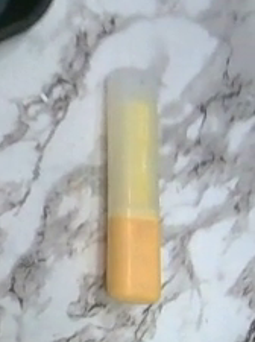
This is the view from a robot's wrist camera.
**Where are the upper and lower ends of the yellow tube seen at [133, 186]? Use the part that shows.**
[132, 68] and [133, 302]

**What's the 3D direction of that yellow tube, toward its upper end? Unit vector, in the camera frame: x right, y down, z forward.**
[-0.02, -0.96, 0.29]

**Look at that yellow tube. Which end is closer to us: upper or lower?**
the lower end

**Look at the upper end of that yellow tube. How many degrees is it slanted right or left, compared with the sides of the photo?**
0 degrees

